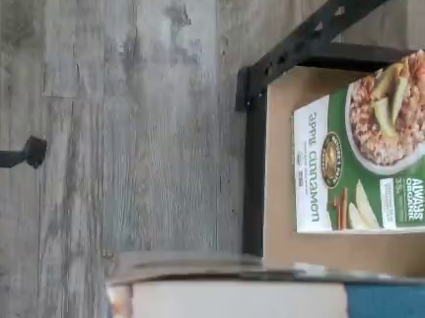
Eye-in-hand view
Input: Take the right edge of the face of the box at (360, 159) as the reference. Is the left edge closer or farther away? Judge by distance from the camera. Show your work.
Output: Normal (right, down, forward): (-0.95, -0.01, -0.32)
Result: Farther away
